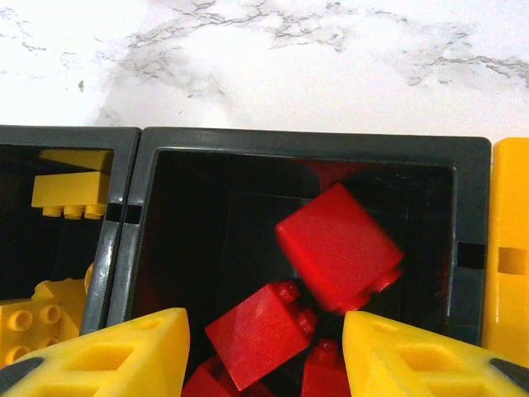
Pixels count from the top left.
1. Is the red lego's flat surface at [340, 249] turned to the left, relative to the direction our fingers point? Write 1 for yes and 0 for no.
1
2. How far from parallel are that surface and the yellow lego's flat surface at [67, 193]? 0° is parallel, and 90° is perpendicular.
6 deg
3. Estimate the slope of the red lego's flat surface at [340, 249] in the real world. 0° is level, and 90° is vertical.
2 deg
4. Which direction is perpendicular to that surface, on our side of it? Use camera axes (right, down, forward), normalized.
[-0.27, -0.23, -0.94]
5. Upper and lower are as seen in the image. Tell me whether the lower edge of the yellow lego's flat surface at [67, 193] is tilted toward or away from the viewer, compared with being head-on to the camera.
Toward the viewer
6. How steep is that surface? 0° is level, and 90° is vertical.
5 deg
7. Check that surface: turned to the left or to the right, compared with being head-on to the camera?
To the left
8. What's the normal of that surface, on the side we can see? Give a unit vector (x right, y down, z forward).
[-0.25, -0.12, -0.96]
